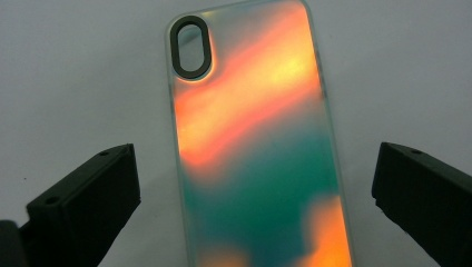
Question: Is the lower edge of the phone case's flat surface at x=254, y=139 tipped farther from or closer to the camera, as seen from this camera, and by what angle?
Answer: Closer by 6°.

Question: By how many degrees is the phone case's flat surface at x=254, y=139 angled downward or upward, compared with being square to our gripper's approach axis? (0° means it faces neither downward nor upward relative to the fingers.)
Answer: Up by 25°.

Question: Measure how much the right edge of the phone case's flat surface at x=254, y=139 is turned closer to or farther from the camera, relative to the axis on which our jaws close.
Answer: Closer by 3°.

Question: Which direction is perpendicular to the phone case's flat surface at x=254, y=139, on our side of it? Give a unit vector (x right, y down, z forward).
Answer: [-0.06, -0.13, -0.99]

